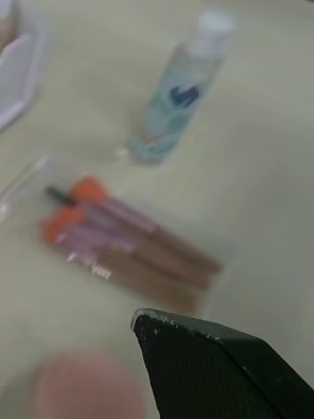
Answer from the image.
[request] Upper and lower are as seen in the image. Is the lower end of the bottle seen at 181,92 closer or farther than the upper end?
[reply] farther
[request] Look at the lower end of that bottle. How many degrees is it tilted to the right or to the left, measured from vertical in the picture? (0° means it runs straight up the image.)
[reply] 28 deg left
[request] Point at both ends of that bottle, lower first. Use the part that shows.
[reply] 144,161 and 224,11
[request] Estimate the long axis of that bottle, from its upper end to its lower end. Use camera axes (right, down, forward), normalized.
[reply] (-0.41, 0.76, 0.51)
